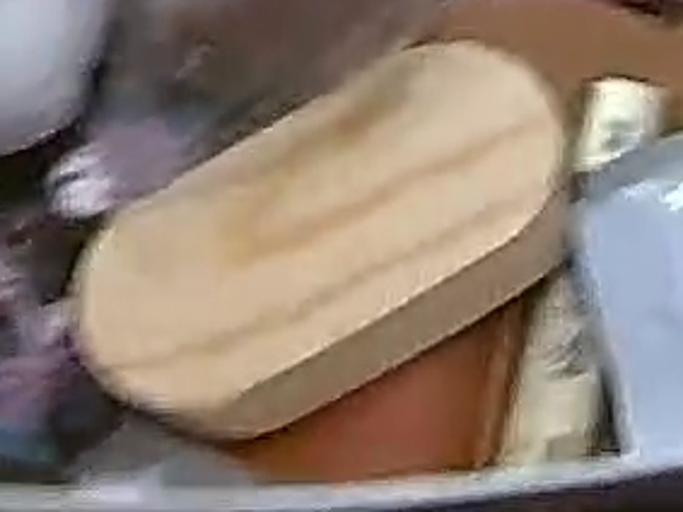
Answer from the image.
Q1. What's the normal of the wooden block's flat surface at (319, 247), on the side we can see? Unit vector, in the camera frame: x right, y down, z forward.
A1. [-0.34, -0.28, -0.90]

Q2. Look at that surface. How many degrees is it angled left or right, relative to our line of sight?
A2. 21 deg left

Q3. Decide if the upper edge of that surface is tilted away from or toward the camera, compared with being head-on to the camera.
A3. Away from the camera

